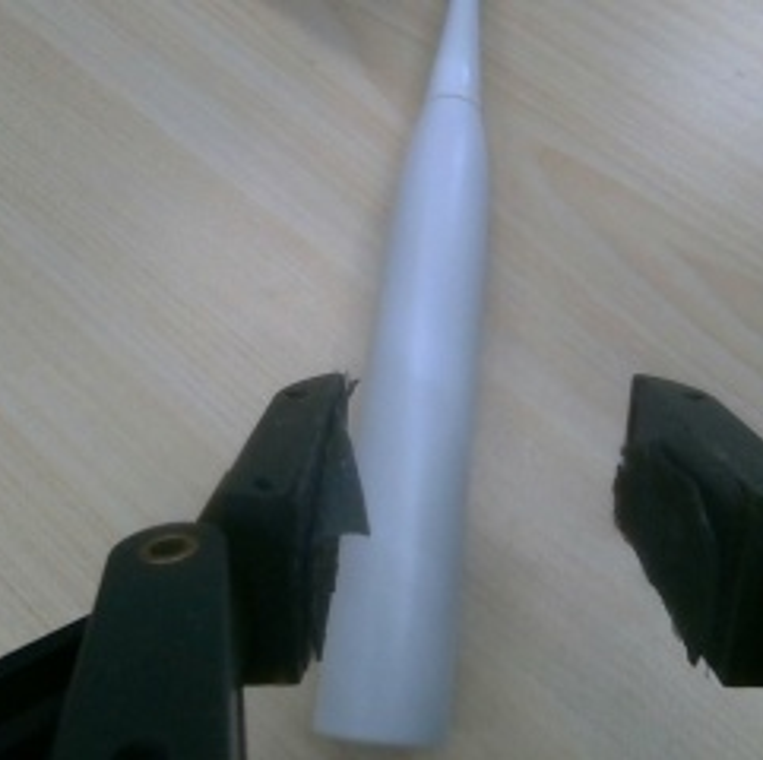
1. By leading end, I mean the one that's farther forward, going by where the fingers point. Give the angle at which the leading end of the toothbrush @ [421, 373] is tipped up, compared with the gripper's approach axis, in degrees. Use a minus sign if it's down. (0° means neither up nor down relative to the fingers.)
51
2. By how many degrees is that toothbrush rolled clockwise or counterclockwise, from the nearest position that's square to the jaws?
7° clockwise.
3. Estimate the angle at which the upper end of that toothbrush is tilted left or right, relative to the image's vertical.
6° right.
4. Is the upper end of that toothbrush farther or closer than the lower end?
Farther.
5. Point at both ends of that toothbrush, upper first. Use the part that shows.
[463, 0] and [379, 744]
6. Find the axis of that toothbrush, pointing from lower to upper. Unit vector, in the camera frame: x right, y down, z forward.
(0.12, -0.93, 0.34)
